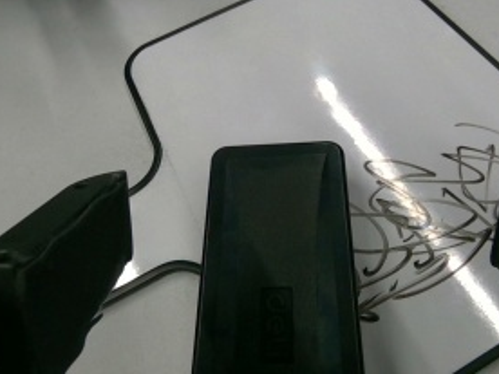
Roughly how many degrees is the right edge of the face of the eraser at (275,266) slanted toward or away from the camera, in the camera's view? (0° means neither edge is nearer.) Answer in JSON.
{"direction": "toward", "degrees": 6}
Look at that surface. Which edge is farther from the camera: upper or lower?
Upper.
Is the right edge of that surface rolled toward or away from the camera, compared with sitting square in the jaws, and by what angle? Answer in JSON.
{"direction": "toward", "degrees": 7}
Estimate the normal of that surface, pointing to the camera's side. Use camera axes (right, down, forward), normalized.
x=-0.16, y=-0.41, z=-0.90
